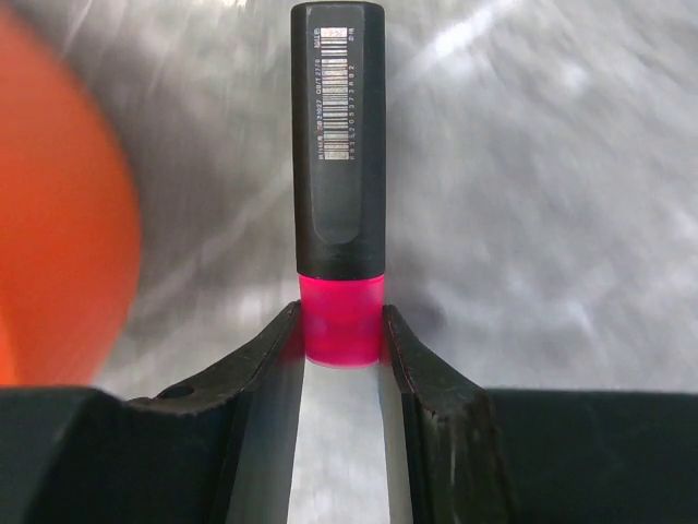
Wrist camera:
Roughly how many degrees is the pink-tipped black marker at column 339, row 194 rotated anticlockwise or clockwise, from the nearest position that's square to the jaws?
Anticlockwise by 1°

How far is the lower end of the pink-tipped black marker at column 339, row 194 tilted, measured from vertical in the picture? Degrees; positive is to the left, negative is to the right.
-1

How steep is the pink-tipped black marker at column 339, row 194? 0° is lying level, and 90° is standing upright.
7°

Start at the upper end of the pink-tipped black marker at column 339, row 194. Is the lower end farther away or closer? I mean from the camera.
Farther away

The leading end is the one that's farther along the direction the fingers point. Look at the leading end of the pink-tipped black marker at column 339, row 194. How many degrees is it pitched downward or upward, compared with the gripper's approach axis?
Upward by 59°

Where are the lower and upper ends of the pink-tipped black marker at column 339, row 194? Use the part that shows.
column 344, row 367 and column 334, row 1

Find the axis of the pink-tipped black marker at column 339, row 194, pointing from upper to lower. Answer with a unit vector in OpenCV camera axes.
(0.02, 0.94, 0.33)

